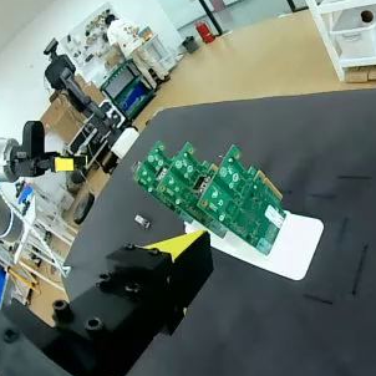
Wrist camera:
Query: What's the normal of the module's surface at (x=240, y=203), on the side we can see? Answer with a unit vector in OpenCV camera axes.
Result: (0.55, 0.15, -0.82)
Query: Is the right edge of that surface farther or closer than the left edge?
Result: Farther.
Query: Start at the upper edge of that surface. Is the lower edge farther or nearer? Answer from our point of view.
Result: Farther.
